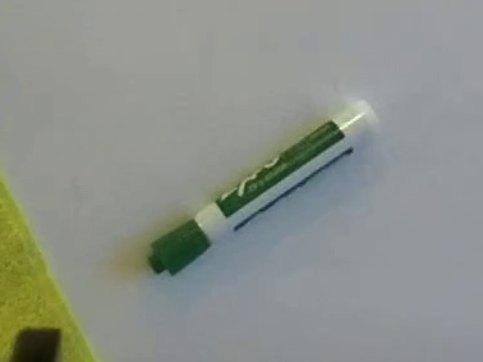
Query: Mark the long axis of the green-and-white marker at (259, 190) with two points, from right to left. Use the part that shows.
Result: (372, 110) and (151, 268)
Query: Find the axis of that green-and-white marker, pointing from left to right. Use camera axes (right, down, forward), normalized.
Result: x=0.81, y=-0.58, z=0.06
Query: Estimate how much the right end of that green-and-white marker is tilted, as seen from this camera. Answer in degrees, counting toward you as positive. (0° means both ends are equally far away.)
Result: -4
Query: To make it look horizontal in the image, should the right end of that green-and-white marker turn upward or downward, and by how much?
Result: turn it downward by 36°
